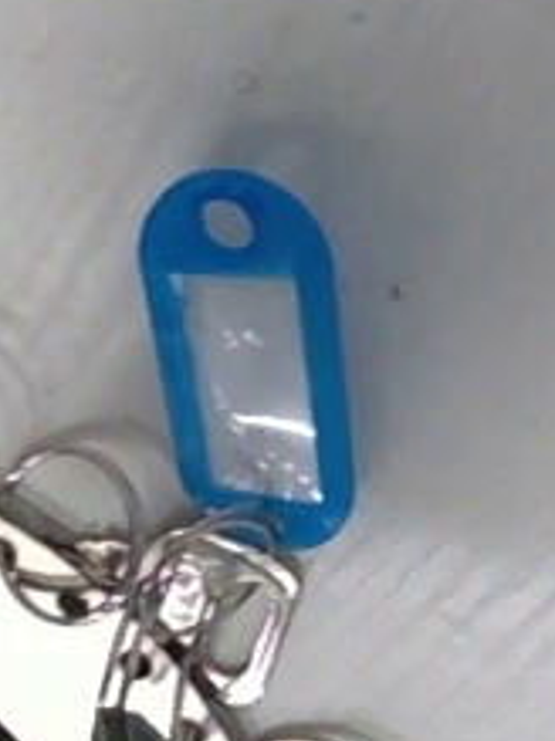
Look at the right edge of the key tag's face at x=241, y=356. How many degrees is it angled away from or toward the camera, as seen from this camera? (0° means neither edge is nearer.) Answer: toward by 17°
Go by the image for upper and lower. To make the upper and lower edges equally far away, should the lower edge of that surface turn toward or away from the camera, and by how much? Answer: turn it toward the camera by 31°
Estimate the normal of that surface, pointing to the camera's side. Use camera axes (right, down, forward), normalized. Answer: x=-0.24, y=0.51, z=-0.83
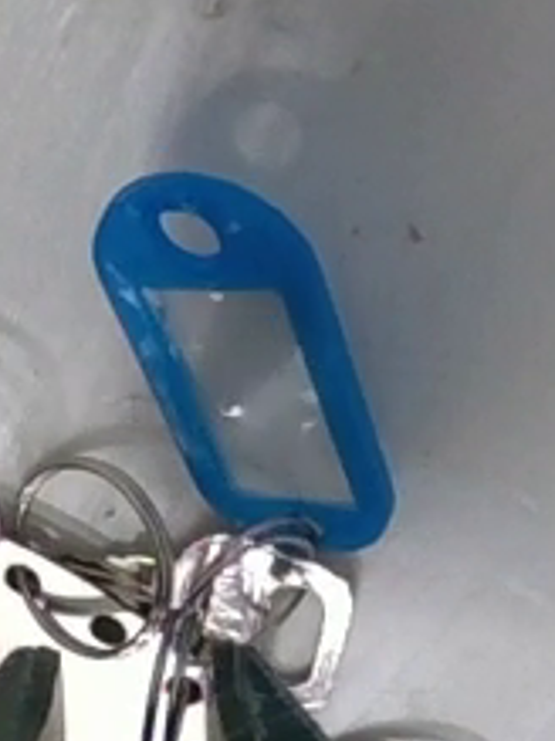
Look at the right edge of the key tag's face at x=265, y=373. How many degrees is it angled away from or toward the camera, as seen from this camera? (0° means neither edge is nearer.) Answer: toward by 16°
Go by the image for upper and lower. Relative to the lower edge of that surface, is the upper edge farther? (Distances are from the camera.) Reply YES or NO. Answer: NO
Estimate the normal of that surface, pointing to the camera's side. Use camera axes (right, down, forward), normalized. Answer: x=-0.23, y=0.47, z=-0.85
